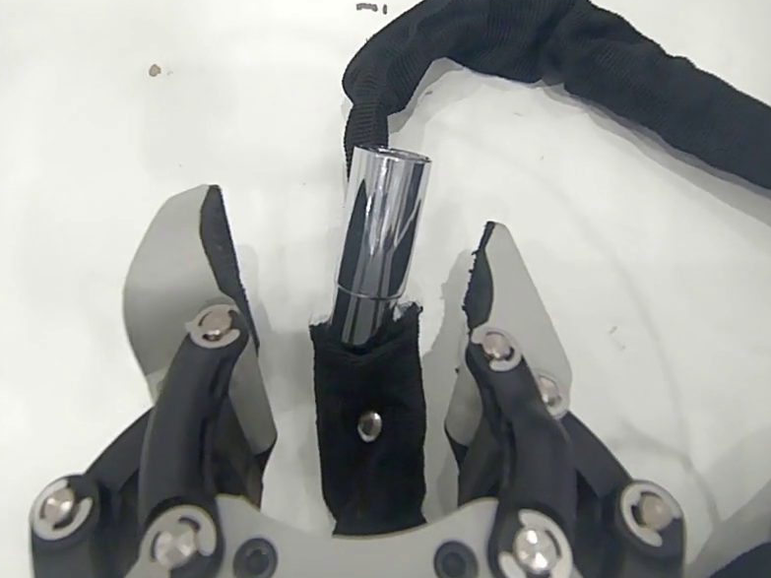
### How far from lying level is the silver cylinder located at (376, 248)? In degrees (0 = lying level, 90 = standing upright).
27°

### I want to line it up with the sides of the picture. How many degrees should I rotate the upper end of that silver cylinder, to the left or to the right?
Turn it left by 11°

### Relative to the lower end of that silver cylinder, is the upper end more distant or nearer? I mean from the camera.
Nearer

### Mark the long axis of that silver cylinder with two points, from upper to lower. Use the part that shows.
(394, 149) and (356, 347)

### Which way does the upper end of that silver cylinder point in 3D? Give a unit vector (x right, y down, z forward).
x=0.19, y=-0.94, z=-0.28

